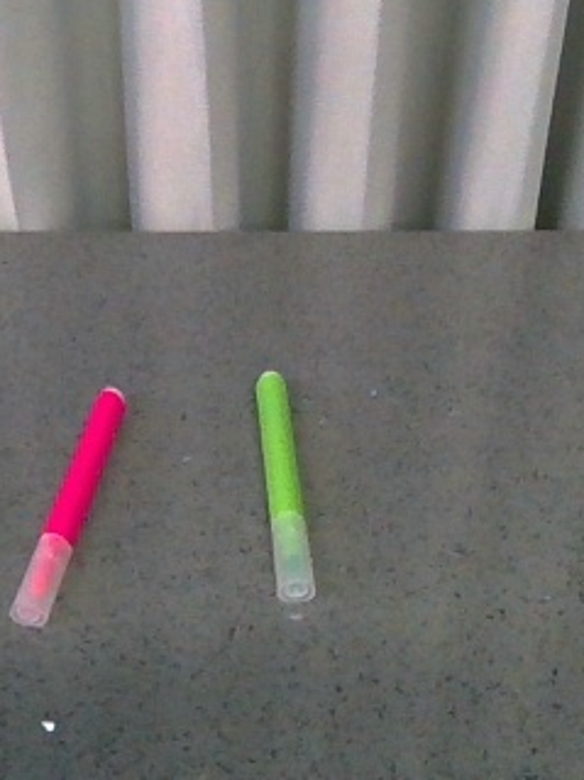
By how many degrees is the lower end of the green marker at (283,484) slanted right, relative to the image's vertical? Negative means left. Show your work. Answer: Ends: lower (297,602); upper (270,372)
Result: 7
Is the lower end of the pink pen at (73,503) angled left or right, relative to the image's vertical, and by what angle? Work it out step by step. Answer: Ends: lower (25,625); upper (117,388)
Result: left by 21°
